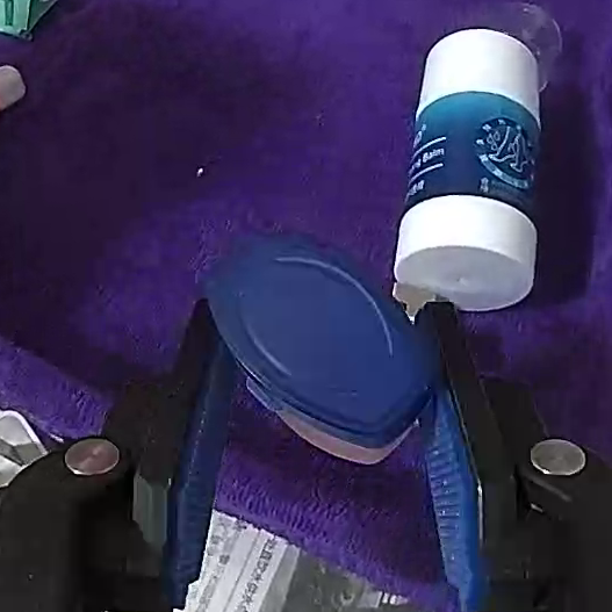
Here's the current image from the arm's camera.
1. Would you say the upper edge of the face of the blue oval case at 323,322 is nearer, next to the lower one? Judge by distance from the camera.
No
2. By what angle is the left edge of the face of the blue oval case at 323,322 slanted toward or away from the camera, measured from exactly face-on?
Away from the camera by 6 degrees
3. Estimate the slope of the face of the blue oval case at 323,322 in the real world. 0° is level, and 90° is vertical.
4 degrees
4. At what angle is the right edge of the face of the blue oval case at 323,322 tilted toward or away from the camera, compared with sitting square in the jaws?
Toward the camera by 5 degrees
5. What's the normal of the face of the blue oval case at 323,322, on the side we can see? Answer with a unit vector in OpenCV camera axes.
[-0.11, -0.50, -0.86]
